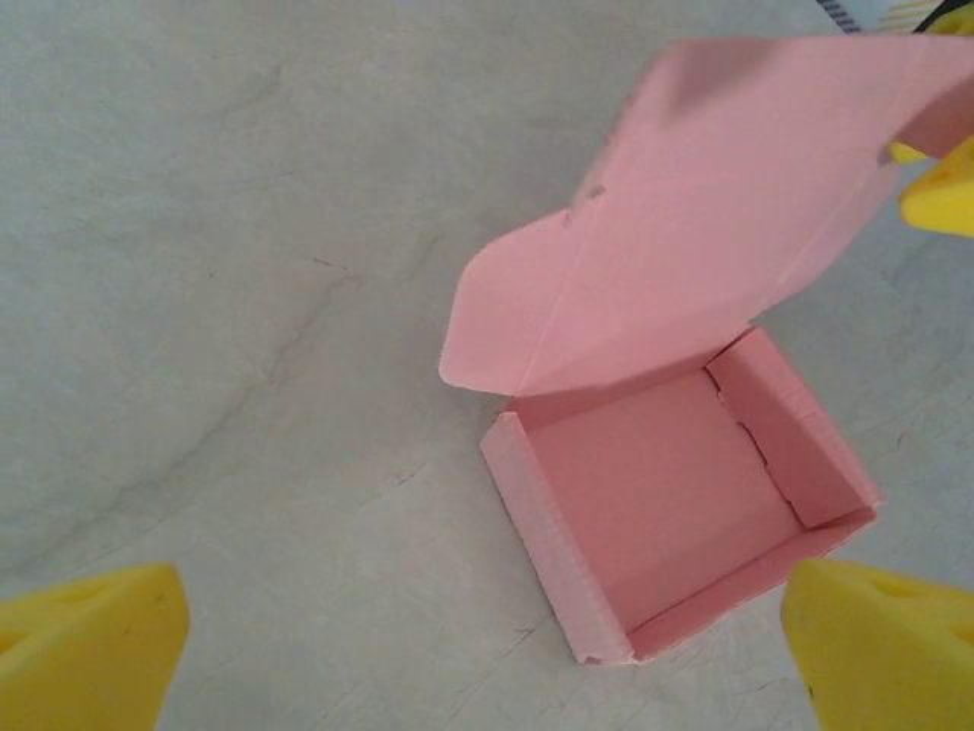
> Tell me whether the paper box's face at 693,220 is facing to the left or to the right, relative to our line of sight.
right
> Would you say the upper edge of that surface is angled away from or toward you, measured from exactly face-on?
toward
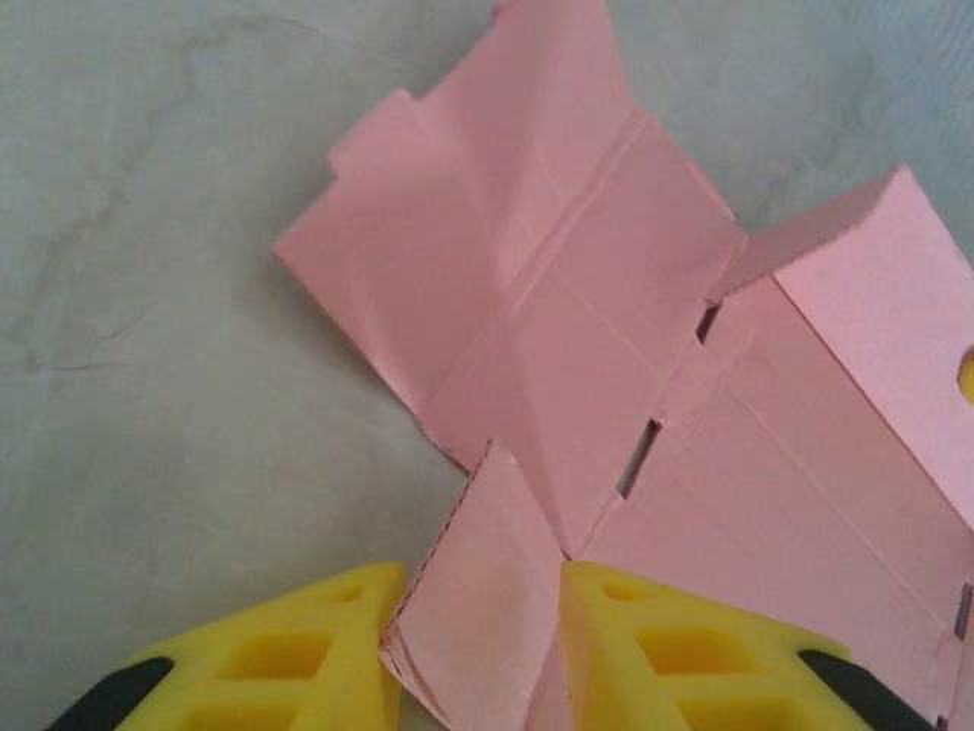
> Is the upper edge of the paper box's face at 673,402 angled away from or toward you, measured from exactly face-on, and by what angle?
away by 7 deg
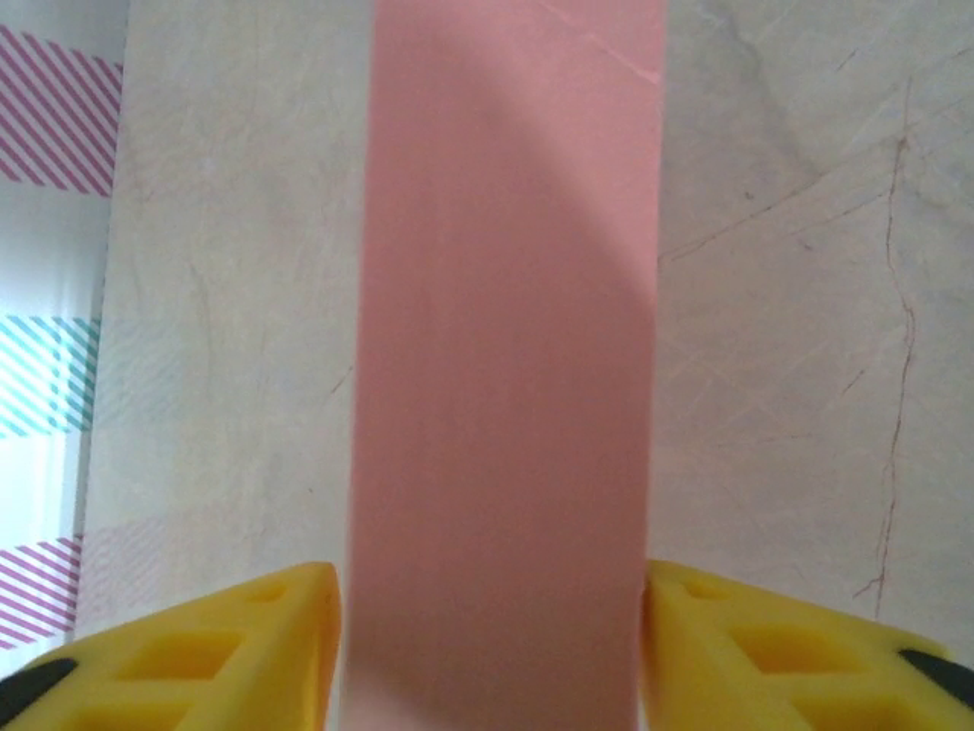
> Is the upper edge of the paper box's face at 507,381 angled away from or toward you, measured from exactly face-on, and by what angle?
toward by 1 deg
